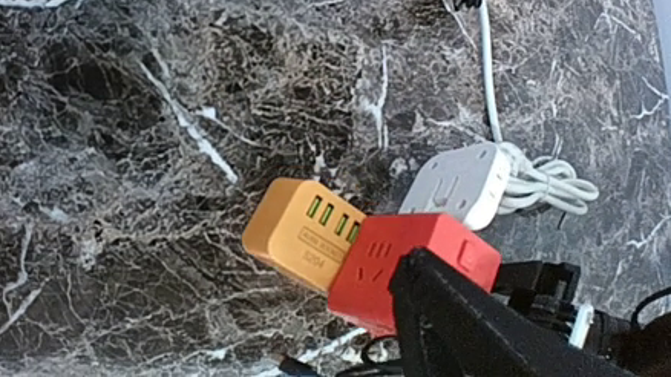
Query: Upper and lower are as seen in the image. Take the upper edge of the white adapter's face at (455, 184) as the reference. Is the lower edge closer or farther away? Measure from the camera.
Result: Closer.
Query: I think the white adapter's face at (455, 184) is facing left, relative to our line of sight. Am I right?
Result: Yes.
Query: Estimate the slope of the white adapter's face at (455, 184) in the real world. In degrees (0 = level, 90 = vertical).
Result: 87 degrees.
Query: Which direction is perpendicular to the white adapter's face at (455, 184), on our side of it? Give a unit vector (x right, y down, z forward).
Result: [-0.68, -0.58, -0.45]
